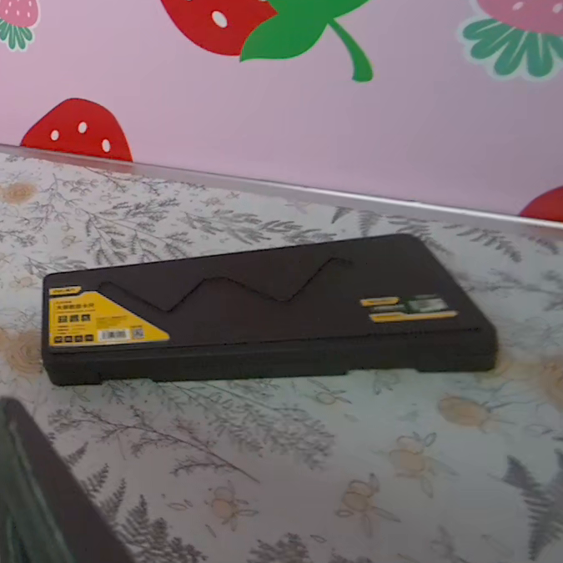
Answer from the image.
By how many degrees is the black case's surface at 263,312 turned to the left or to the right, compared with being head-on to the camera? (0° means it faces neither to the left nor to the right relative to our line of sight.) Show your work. Normal (right, down, forward): [-0.04, -0.75, -0.66]
Result: Left by 4°.
